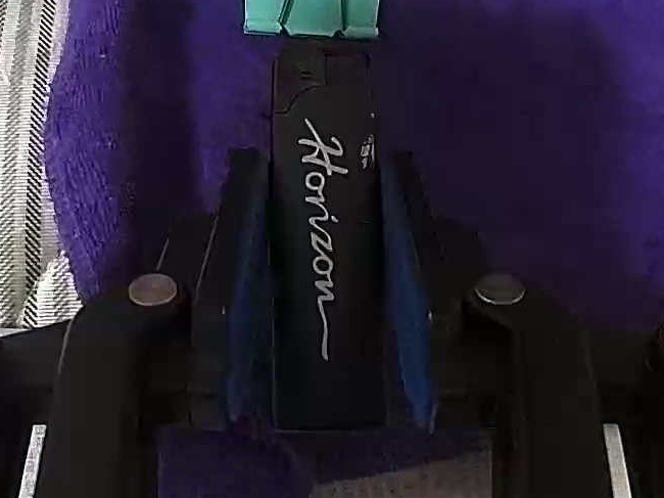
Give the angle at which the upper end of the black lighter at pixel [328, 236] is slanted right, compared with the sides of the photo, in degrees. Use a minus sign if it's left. -1
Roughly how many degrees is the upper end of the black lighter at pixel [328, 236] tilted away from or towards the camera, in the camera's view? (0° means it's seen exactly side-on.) Away by 11 degrees
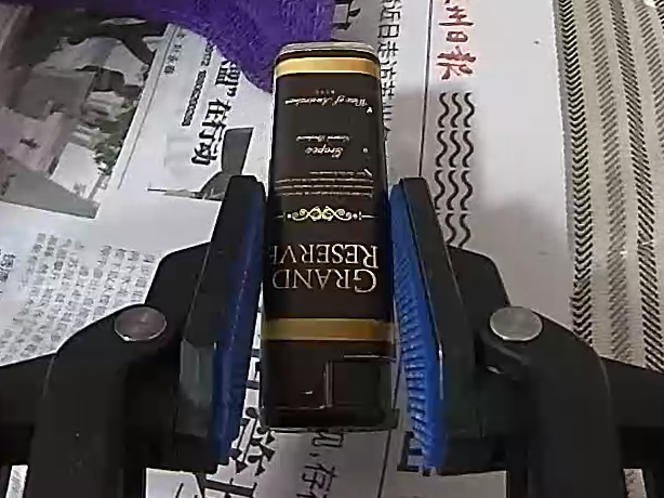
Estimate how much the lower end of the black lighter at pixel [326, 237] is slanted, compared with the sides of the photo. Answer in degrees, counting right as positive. -1
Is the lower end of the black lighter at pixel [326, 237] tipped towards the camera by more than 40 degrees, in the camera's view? No
